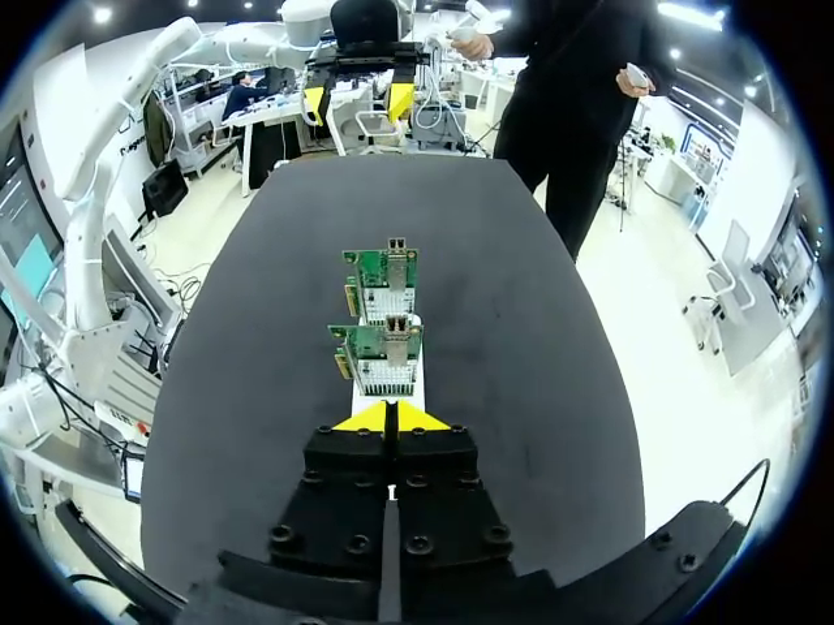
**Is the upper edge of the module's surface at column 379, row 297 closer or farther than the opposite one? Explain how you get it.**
Normal (right, down, forward): (-0.01, 0.77, -0.64)
Result: closer

